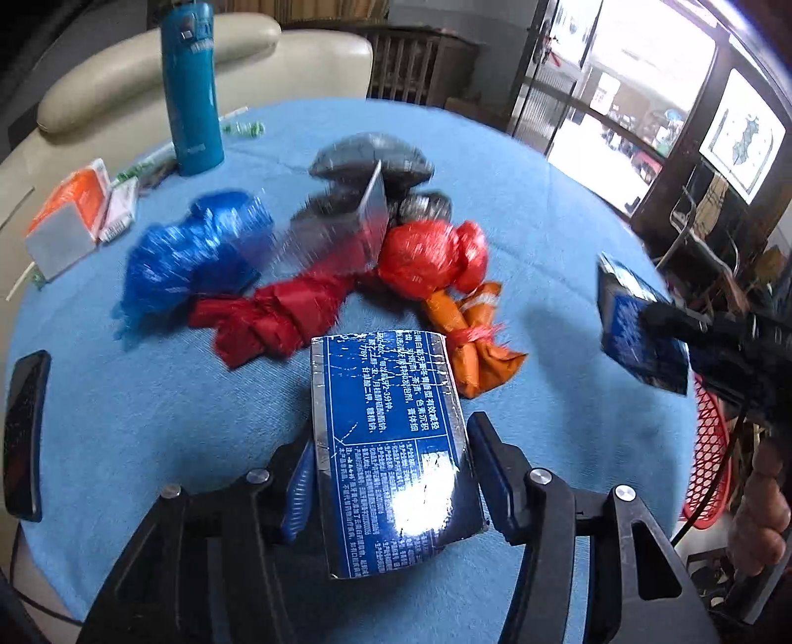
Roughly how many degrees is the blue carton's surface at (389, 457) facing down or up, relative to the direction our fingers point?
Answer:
Up by 44 degrees
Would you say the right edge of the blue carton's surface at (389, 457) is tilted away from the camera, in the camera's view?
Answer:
Yep
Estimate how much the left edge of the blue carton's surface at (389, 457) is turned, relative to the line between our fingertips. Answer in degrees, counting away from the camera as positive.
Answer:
-11
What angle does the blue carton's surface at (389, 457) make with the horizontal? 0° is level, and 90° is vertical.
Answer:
6 degrees
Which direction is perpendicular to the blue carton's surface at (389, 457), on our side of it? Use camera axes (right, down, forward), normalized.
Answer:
(0.21, -0.51, -0.83)
